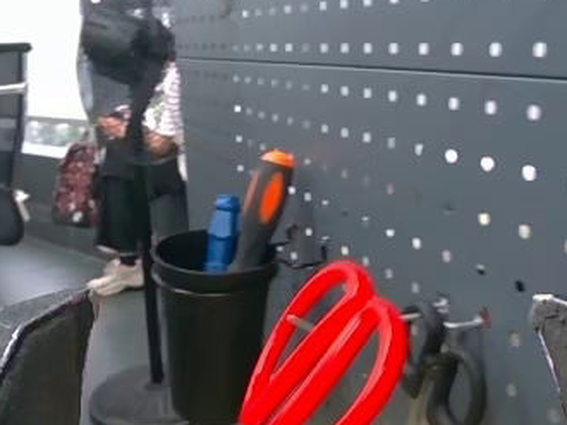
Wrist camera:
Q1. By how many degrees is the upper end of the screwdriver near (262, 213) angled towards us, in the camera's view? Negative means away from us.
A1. 0

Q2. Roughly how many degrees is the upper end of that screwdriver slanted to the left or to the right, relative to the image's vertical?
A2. 17 degrees to the right

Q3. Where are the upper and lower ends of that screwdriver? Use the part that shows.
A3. (281, 151) and (243, 274)

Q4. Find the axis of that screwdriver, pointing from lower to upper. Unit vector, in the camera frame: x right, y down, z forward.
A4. x=0.29, y=-0.96, z=0.00

